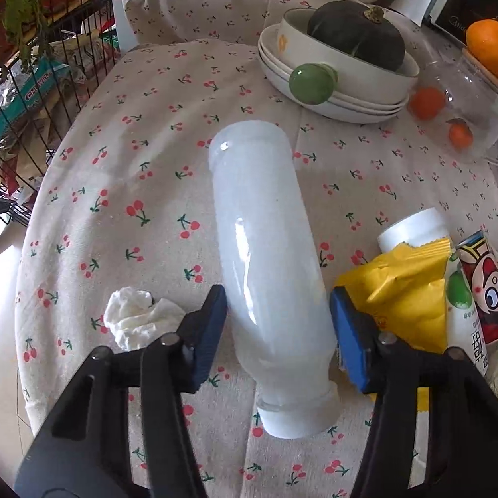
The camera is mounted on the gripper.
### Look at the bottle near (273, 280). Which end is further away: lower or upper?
the upper end

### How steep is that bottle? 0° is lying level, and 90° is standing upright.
4°

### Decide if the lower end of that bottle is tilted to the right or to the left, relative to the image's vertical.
to the right

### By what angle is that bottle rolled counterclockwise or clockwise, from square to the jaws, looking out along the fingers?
12° counterclockwise

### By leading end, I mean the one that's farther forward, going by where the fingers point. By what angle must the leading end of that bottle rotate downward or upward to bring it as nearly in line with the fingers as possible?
turn it 57° downward

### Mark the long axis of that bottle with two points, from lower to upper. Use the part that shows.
(302, 438) and (248, 120)

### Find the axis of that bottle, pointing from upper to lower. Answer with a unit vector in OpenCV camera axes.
(0.13, 0.96, -0.25)

